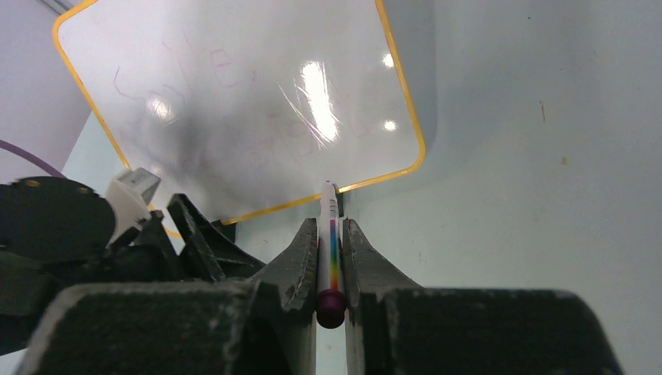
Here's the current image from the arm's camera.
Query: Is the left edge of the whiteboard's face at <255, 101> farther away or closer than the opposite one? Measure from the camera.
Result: farther away
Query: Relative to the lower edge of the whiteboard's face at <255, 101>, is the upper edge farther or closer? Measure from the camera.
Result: closer
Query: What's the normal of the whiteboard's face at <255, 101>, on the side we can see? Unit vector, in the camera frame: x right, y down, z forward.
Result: x=-0.20, y=0.37, z=-0.91
